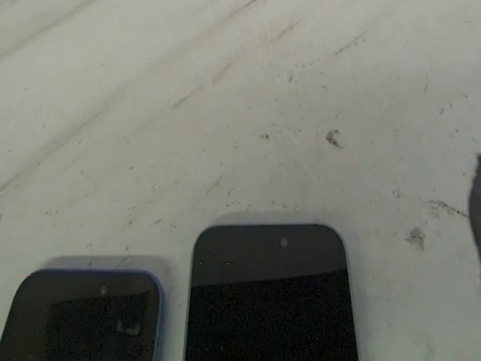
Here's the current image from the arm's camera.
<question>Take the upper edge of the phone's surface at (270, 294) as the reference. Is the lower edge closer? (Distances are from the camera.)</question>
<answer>Yes</answer>
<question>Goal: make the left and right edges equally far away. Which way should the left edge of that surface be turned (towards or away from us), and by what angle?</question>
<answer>Turn it towards us by 6 degrees</answer>
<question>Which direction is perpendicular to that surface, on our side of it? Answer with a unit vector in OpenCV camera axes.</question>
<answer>(-0.14, -0.44, -0.89)</answer>
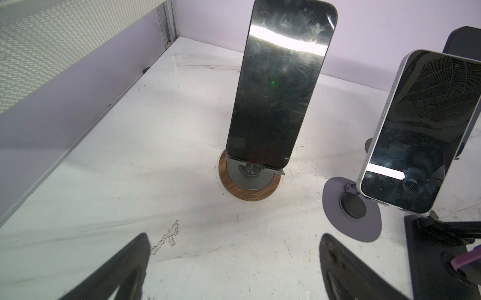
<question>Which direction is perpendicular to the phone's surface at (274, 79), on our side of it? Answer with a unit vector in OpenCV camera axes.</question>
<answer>(-0.09, 0.37, -0.92)</answer>
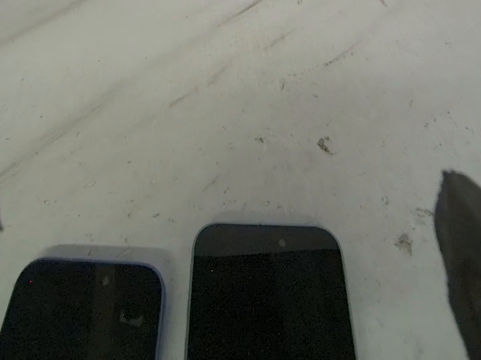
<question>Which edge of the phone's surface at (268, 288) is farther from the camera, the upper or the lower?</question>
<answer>Upper</answer>
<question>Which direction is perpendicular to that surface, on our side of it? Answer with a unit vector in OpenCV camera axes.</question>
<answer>(-0.02, -0.41, -0.91)</answer>
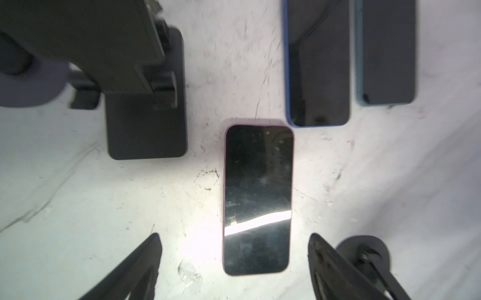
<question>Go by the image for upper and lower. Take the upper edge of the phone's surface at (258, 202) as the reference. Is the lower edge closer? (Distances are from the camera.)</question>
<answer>No</answer>
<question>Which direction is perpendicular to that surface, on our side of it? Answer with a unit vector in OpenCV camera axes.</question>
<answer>(0.14, 0.07, -0.99)</answer>
